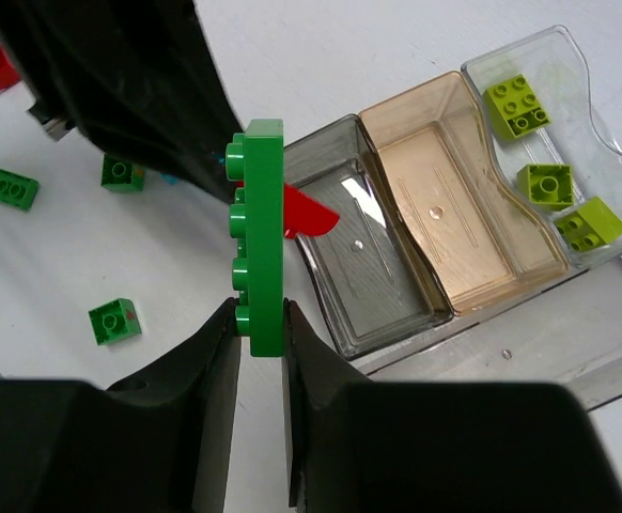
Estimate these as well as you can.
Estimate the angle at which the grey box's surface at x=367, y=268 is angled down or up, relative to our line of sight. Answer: 8 degrees up.
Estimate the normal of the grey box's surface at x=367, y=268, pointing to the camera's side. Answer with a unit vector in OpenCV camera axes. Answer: x=-0.12, y=-0.16, z=-0.98
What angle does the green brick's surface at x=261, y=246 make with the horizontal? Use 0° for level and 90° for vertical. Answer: 35 degrees.
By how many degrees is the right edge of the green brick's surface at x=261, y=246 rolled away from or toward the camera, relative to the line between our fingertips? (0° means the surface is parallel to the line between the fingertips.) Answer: 1 degree toward the camera.
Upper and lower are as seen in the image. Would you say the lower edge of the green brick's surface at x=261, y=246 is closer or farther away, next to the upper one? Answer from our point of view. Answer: Farther away.
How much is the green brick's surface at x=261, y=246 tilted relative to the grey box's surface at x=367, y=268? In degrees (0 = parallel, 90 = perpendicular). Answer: 35 degrees.
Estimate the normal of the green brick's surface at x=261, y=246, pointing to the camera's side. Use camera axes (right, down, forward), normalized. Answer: x=0.04, y=0.41, z=-0.91
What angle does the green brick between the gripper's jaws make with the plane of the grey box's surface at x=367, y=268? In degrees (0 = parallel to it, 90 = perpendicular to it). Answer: 33 degrees.
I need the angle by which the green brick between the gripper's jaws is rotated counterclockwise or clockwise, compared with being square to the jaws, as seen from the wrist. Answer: 1 degree counterclockwise.
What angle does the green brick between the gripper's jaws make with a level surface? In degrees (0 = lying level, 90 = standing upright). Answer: 33 degrees.
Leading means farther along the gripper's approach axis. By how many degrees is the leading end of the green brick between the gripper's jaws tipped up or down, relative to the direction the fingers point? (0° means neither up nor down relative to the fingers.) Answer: 64 degrees up.
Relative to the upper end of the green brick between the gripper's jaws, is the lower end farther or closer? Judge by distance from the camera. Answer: Farther.
